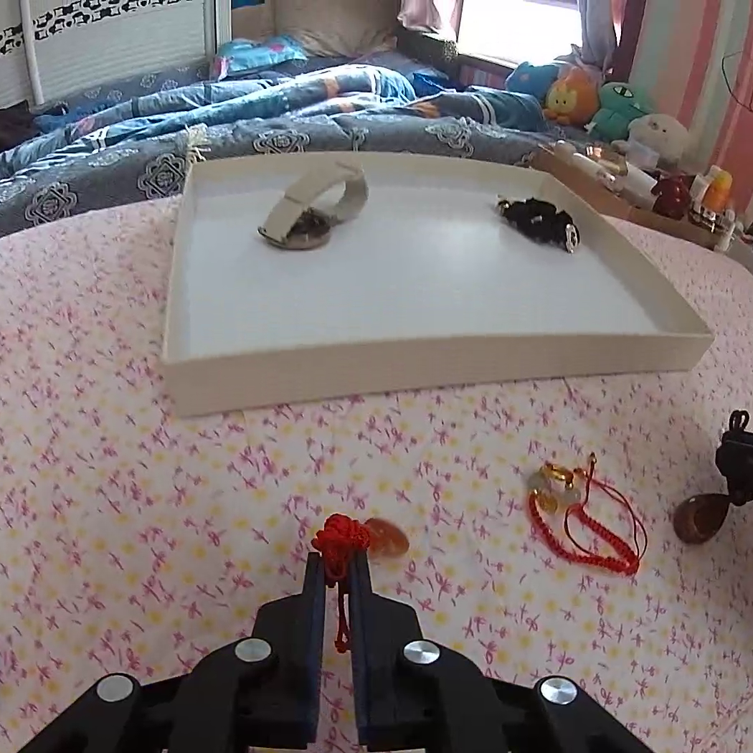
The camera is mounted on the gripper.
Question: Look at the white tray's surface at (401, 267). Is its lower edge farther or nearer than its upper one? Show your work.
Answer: Normal (right, down, forward): (0.13, -0.68, -0.73)
Result: Nearer.

